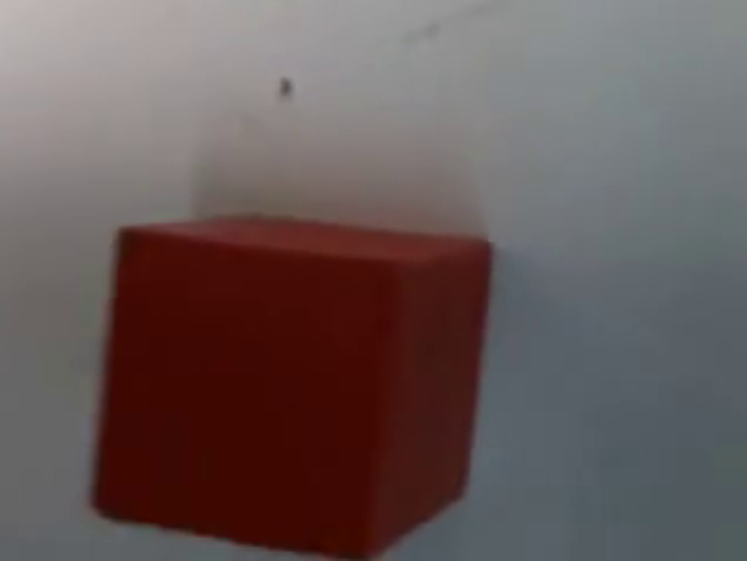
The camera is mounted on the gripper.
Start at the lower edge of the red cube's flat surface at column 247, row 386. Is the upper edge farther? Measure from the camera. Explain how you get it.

Normal (right, down, forward): (-0.37, 0.12, -0.92)
Result: no

